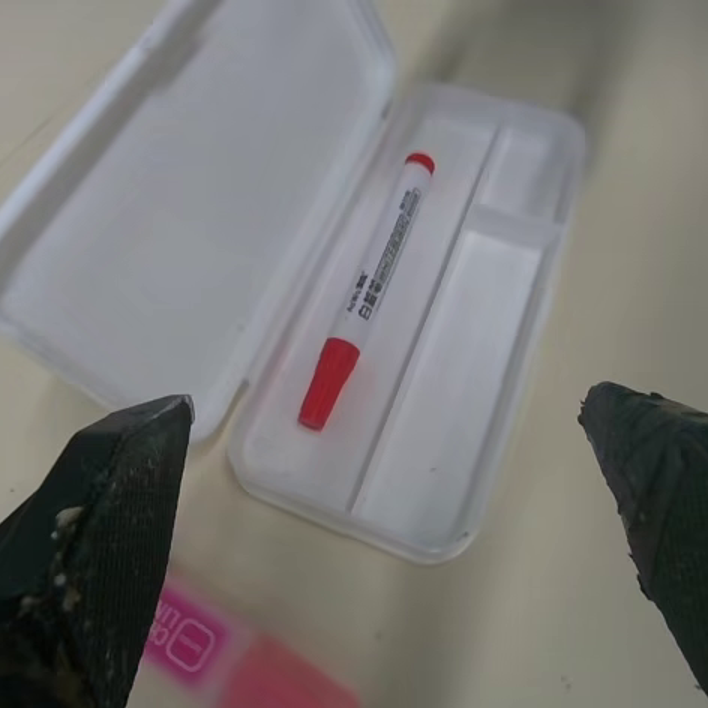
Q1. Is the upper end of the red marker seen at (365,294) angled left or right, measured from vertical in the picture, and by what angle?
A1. right by 23 deg

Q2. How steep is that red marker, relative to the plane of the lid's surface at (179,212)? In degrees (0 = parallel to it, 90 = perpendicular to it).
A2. 1 deg

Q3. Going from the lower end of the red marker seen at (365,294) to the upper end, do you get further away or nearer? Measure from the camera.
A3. further away

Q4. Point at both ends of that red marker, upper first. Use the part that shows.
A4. (425,154) and (307,427)

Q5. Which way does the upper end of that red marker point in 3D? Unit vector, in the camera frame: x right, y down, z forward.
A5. x=0.35, y=-0.84, z=0.41

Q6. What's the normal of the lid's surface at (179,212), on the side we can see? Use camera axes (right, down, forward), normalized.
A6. x=0.83, y=0.11, z=-0.55

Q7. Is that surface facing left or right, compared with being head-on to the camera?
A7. right

